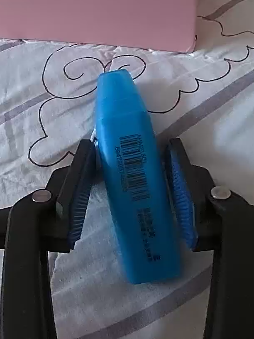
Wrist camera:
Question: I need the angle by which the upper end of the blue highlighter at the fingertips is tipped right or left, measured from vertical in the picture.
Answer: left by 12°

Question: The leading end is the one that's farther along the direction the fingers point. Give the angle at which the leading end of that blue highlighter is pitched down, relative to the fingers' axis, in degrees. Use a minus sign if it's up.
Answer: -44

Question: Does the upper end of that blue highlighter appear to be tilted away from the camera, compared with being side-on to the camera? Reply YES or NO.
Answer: YES

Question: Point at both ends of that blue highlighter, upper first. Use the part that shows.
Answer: <112, 71> and <156, 281>

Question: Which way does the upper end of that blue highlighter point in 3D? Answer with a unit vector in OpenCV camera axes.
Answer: x=-0.19, y=-0.96, z=0.21

